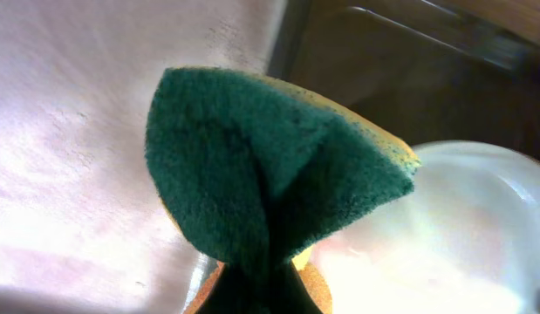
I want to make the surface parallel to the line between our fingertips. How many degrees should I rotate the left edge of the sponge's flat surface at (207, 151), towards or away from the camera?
0°

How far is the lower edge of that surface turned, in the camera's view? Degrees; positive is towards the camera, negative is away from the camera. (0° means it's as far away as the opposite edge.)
2

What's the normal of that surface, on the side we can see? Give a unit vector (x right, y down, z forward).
(0.02, -0.01, -1.00)

